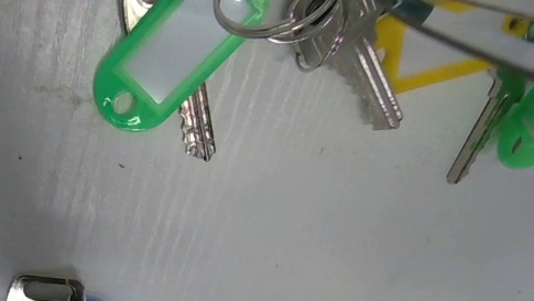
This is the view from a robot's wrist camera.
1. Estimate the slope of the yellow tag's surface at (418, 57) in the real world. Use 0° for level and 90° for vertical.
0°.
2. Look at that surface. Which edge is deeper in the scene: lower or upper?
Lower.
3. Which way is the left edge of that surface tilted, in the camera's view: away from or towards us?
Towards.
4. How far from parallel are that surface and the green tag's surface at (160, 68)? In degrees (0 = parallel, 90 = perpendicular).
8°.
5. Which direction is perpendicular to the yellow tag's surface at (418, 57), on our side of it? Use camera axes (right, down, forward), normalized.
x=0.57, y=0.37, z=-0.73
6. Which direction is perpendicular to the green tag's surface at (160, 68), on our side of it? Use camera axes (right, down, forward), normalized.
x=0.53, y=0.27, z=-0.80
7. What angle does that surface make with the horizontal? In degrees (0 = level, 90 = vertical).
7°.
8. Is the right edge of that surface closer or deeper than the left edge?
Deeper.
